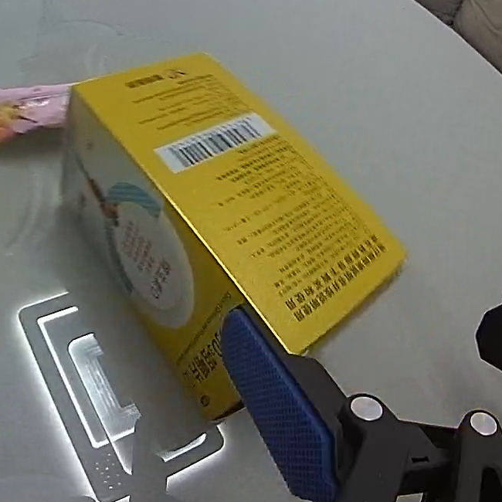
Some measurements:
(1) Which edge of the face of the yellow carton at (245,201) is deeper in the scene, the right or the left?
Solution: Right
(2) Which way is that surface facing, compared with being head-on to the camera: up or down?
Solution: Up
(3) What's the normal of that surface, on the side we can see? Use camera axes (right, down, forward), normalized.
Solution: [0.33, -0.52, -0.79]
